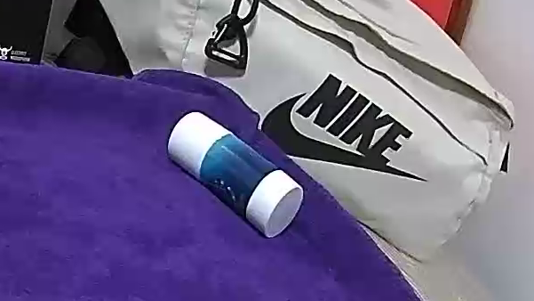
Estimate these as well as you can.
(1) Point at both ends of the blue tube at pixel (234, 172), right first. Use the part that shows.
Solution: (292, 222) and (174, 125)
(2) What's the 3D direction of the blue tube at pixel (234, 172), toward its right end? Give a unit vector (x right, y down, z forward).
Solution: [0.75, 0.54, -0.38]
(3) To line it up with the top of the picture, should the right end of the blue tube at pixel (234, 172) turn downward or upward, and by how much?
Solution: turn it 39° up
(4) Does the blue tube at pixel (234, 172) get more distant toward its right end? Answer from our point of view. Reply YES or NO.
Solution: NO
